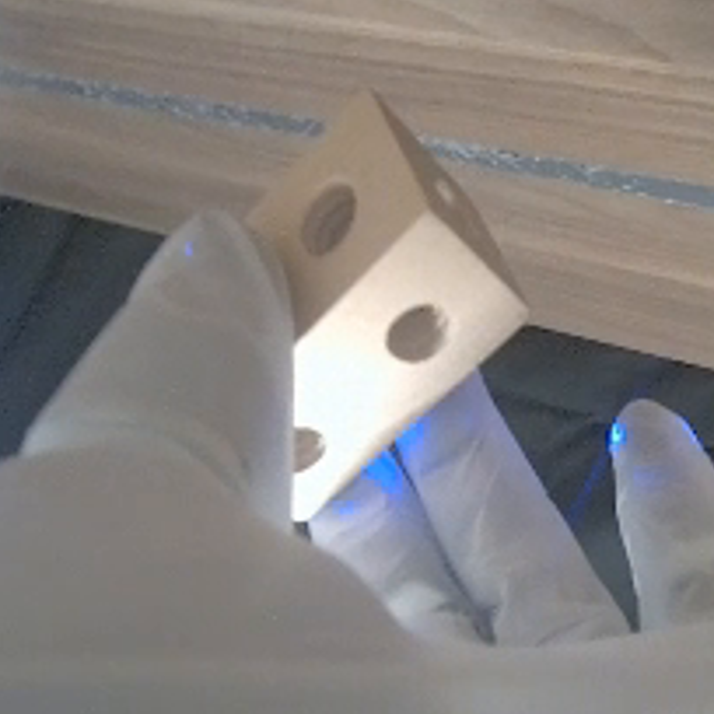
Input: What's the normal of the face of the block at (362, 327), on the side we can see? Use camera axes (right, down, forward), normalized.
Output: x=0.12, y=0.53, z=-0.84
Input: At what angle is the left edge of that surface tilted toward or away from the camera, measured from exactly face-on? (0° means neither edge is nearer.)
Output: 8° toward the camera
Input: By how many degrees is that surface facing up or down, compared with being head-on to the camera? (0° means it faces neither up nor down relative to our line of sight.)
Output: 30° down
